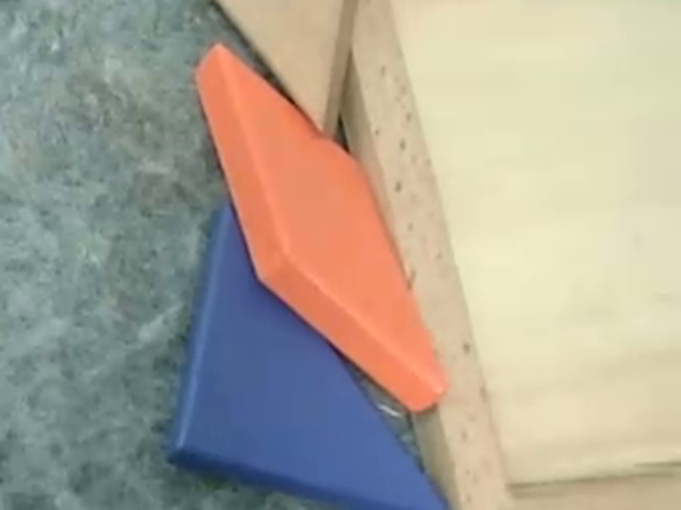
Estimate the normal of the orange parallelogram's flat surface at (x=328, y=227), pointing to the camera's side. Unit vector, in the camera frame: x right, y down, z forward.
x=0.68, y=-0.51, z=-0.53
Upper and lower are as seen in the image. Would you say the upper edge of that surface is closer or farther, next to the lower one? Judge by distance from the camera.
Farther.
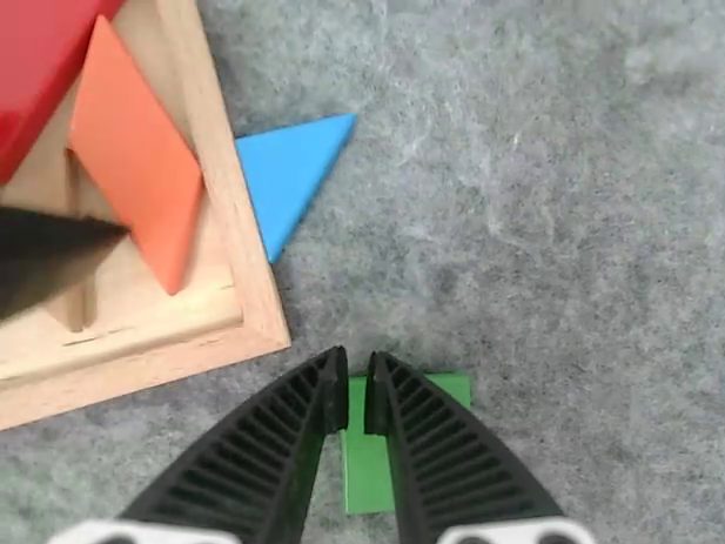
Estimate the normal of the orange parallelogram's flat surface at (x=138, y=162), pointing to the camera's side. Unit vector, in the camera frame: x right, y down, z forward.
x=0.16, y=0.02, z=-0.99
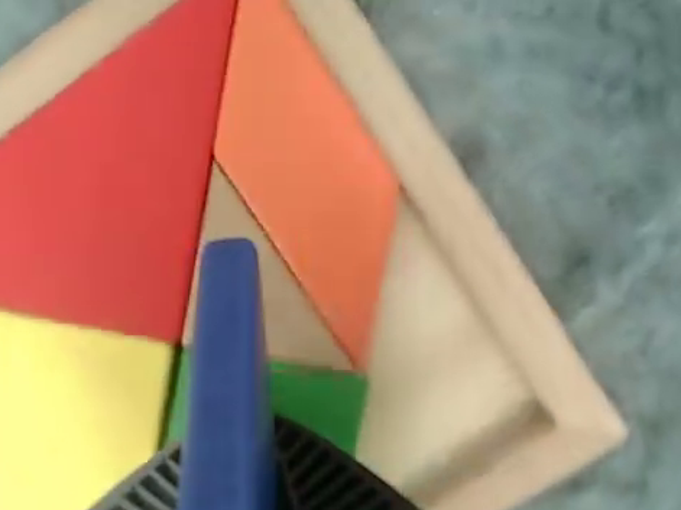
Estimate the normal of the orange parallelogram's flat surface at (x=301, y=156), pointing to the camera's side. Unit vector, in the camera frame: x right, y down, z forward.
x=0.04, y=0.04, z=-1.00
